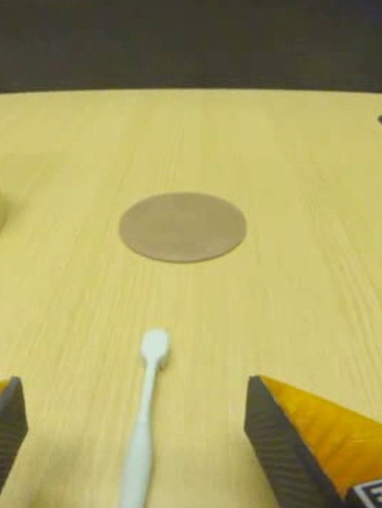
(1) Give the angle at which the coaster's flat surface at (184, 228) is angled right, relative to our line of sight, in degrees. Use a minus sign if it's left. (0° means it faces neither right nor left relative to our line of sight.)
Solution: 1
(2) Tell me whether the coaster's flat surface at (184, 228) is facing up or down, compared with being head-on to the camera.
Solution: Up.
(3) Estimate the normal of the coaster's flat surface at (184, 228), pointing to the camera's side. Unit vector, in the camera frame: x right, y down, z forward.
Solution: x=0.02, y=-0.78, z=-0.62
